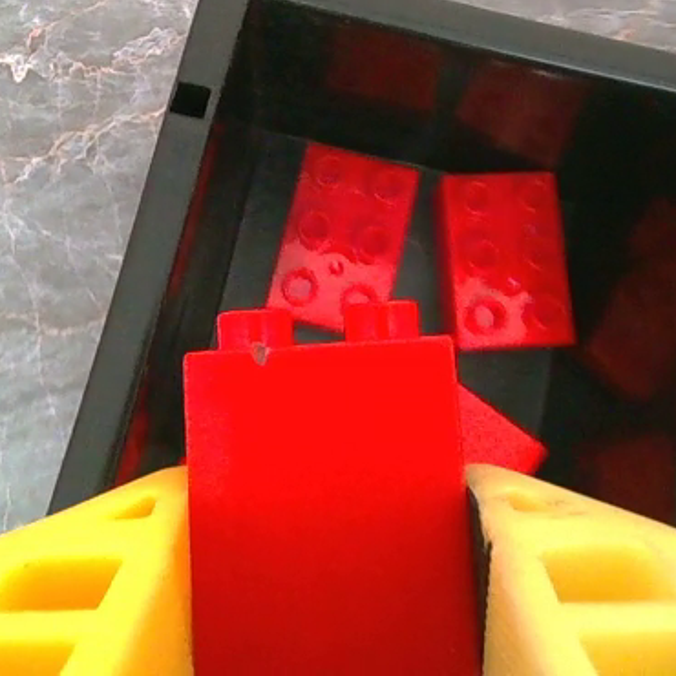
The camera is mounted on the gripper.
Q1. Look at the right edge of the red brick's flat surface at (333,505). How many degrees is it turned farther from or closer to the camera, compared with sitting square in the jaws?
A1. 3 degrees farther

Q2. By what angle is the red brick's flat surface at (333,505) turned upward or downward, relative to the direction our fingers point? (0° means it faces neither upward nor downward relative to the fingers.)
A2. 37 degrees up

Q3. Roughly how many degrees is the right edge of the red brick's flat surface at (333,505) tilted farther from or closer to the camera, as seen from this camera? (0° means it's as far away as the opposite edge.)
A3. 1 degree farther

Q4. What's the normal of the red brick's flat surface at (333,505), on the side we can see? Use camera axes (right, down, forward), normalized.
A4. x=0.03, y=-0.06, z=-1.00

